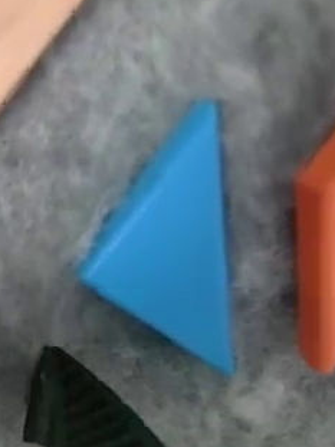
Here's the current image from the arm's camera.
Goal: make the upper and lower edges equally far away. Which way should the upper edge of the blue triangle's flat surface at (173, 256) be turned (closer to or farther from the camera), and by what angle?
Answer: turn it farther from the camera by 20 deg
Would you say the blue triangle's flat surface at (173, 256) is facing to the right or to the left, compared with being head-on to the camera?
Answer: right
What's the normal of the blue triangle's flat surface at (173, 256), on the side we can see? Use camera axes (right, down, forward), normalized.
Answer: x=0.33, y=0.28, z=-0.90
